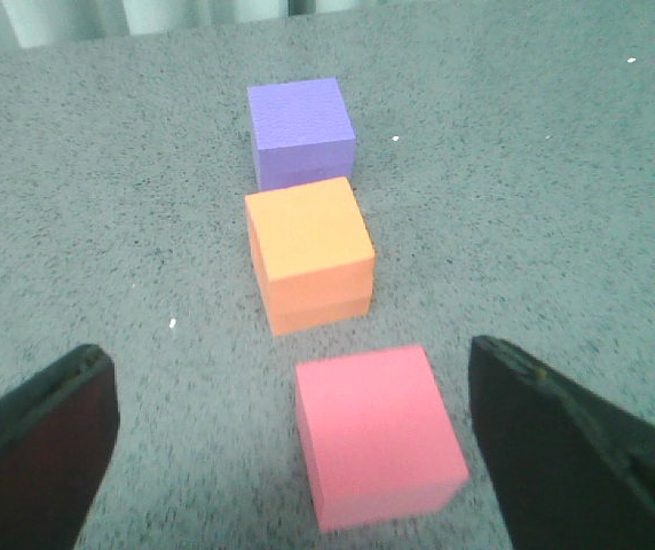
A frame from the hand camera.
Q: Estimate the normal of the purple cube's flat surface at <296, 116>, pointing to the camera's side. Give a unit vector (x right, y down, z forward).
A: x=0.04, y=-0.55, z=-0.83
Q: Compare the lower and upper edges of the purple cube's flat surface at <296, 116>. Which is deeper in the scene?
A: the upper edge
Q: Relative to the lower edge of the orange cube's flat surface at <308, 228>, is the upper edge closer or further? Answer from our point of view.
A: further
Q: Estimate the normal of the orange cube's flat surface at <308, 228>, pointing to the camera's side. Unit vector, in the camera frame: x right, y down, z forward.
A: x=0.03, y=-0.55, z=-0.83
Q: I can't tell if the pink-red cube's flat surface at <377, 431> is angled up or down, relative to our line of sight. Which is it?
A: up
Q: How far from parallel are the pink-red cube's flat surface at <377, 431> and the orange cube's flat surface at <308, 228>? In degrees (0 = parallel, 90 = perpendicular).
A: 1°
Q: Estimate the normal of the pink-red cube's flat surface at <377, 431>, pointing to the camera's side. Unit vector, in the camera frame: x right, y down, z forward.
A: x=0.04, y=-0.55, z=-0.83
